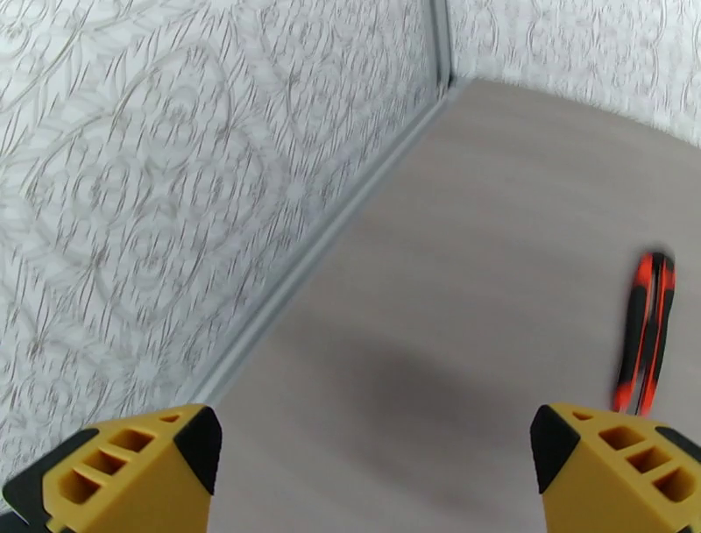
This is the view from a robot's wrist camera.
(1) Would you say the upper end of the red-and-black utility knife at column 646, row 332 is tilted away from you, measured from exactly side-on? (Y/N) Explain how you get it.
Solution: Ends: upper column 653, row 250; lower column 630, row 413
Axis, lower to upper (right, down, forward): (0.49, -0.79, 0.38)
Result: Y
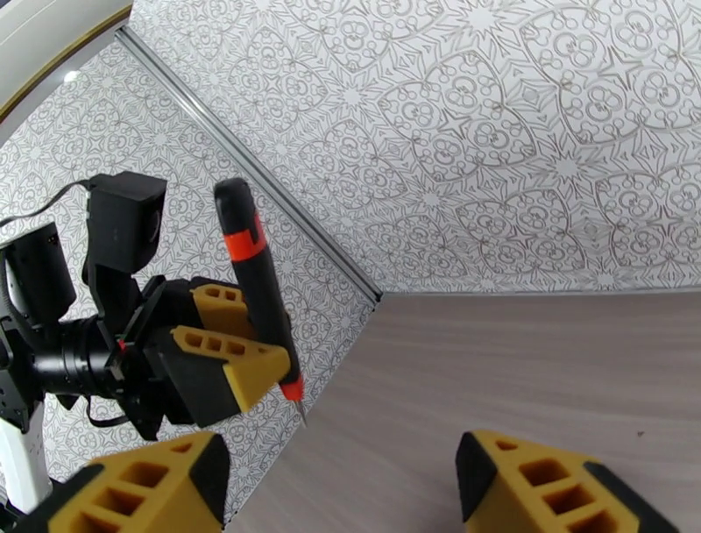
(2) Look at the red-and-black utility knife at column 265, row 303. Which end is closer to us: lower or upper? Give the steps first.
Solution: Ends: lower column 311, row 423; upper column 227, row 179
Axis, upper to lower (right, down, forward): (0.15, 0.84, 0.52)
Result: The upper end
